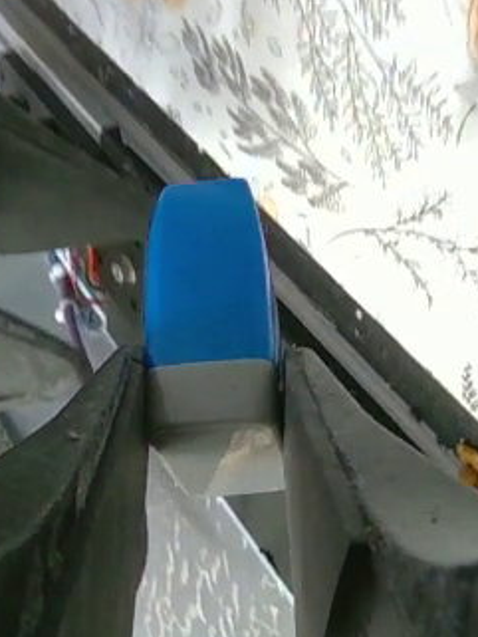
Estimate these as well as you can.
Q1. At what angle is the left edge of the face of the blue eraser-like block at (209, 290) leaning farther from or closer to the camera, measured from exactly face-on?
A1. farther by 5°

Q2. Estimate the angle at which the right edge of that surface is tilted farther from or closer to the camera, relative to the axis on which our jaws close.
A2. closer by 3°

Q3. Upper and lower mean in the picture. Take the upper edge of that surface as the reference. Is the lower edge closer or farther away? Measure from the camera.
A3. closer

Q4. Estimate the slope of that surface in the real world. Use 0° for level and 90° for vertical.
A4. 74°

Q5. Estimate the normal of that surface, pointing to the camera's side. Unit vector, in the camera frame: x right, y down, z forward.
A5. x=-0.04, y=-0.55, z=-0.84

